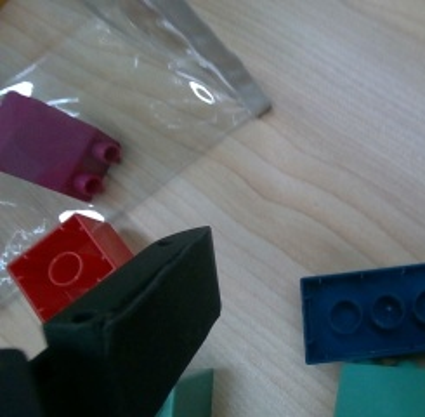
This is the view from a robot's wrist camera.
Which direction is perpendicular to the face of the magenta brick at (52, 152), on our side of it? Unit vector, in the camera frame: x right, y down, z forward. (0.32, 0.14, -0.94)
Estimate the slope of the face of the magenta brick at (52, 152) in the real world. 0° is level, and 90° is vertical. 50°
